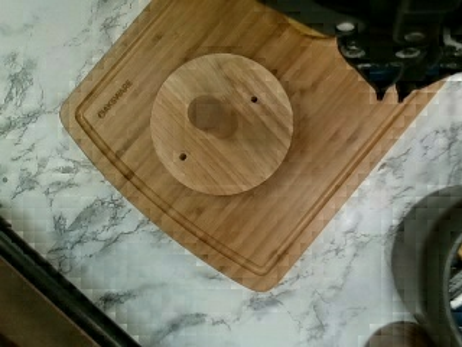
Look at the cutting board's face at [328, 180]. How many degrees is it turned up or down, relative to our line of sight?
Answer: Up by 2°
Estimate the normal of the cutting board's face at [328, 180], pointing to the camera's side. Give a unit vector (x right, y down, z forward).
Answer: (-0.19, -0.05, -0.98)
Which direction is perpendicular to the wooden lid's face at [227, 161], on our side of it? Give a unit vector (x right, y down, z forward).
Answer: (-0.20, -0.04, -0.98)
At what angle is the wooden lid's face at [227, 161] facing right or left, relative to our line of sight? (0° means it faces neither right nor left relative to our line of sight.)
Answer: Left by 12°
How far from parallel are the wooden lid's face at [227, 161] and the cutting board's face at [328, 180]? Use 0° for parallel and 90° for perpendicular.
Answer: 1°
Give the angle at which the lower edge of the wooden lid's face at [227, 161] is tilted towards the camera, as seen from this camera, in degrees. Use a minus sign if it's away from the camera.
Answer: 4
